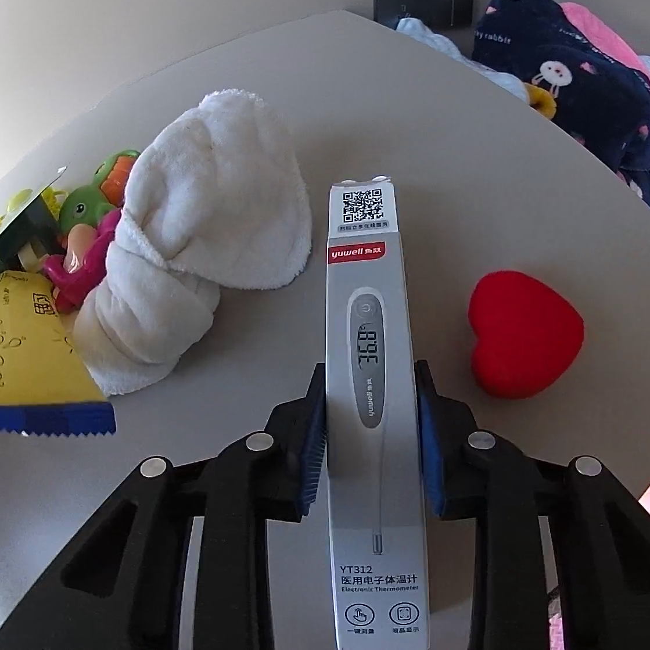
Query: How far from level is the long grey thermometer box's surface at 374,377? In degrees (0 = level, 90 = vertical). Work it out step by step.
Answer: Normal (right, down, forward): [-0.14, -0.40, -0.91]
Up: [-0.13, -0.39, -0.91]
Result: 1 degree
